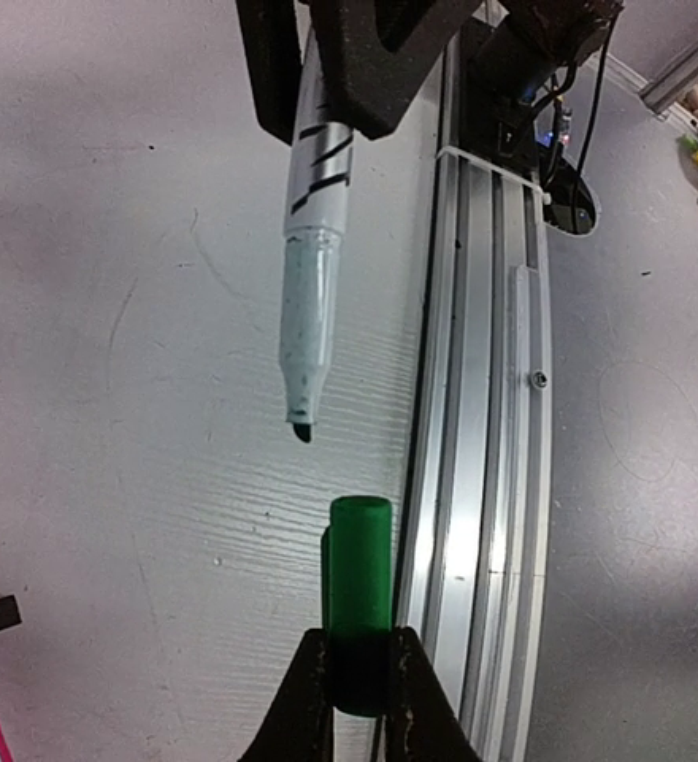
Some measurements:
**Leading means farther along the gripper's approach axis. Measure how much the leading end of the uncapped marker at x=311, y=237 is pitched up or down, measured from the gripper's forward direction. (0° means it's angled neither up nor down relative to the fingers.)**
Up by 63°.

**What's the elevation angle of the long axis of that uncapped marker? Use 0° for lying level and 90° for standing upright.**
18°.

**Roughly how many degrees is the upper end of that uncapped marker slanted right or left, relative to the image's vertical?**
Right by 3°.

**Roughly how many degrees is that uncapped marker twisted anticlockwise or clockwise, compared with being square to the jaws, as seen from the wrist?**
Clockwise by 2°.

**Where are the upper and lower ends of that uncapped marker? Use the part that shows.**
x=324, y=33 and x=304, y=442

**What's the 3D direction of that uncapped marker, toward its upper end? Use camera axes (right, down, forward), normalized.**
x=0.03, y=-1.00, z=0.00

